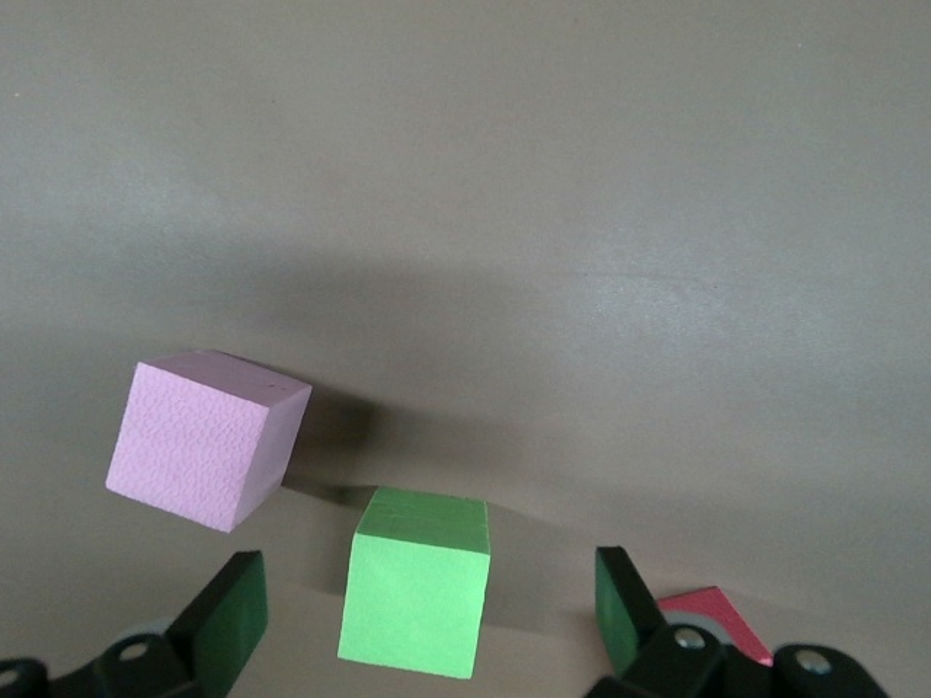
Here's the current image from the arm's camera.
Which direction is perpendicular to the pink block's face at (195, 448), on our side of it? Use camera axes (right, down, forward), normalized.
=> (-0.05, 0.07, -1.00)
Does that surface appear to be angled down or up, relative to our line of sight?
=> Down
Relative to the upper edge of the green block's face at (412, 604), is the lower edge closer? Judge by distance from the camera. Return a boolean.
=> False
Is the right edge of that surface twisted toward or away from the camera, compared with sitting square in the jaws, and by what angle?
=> Toward by 3°
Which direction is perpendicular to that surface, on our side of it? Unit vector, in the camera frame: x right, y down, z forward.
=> (-0.06, 0.08, -1.00)
